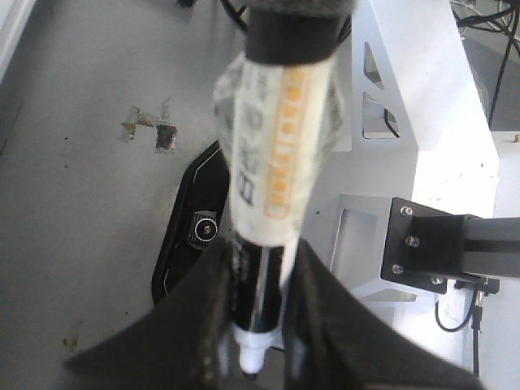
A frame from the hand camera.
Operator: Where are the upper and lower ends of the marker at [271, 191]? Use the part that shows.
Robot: [293, 12] and [248, 375]
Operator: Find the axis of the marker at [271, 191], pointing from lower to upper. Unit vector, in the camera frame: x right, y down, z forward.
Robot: (0.08, -0.79, -0.61)
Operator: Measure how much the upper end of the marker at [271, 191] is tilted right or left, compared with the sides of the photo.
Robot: right by 7 deg
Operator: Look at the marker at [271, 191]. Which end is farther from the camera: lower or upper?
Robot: the lower end
